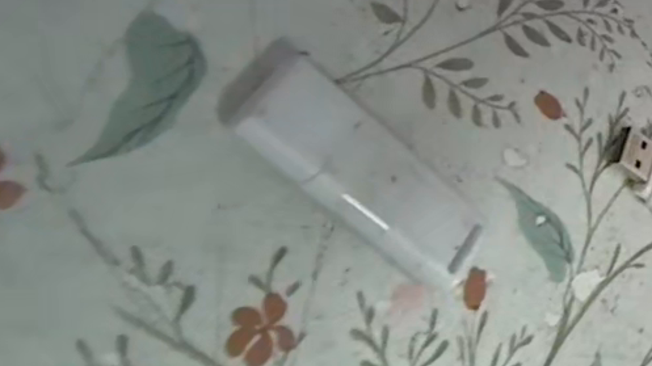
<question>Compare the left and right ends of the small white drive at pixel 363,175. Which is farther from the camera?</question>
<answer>The right end.</answer>
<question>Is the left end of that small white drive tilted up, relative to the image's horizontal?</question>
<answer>Yes.</answer>
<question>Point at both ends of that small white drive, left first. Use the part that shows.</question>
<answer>239,71 and 474,267</answer>
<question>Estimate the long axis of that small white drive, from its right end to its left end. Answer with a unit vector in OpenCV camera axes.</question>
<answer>[-0.69, -0.65, -0.32]</answer>
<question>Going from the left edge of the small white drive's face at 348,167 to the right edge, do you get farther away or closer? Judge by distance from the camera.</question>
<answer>Farther away.</answer>
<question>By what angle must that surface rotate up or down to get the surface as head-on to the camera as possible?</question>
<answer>Turn it down by 3°.</answer>
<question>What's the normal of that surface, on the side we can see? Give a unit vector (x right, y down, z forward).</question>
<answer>[0.45, -0.04, -0.89]</answer>
